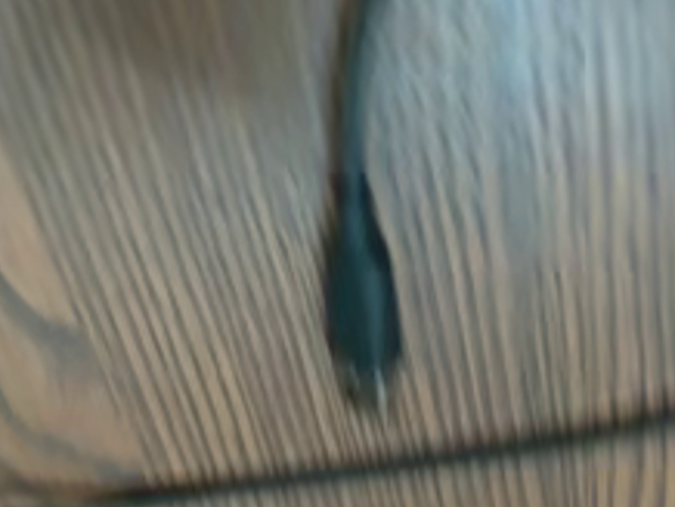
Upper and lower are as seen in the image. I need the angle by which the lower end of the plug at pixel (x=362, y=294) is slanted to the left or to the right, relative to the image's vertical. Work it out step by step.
Ends: lower (x=371, y=410); upper (x=352, y=177)
Result: Right by 5 degrees.
